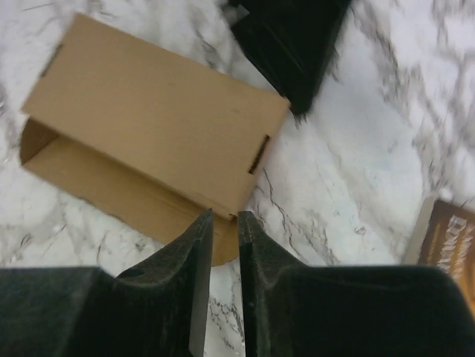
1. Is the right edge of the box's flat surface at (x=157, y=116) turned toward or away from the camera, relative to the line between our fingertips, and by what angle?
4 degrees toward.
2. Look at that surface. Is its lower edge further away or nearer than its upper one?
Nearer.
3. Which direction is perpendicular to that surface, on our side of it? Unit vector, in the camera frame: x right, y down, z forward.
[-0.05, -0.13, -0.99]
